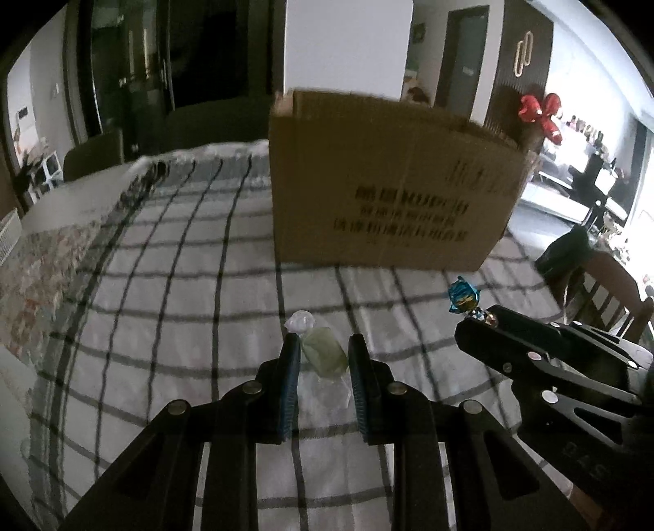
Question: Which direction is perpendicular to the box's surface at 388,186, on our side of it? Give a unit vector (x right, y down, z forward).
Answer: [-0.01, 0.74, -0.67]

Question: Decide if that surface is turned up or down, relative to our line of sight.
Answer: down

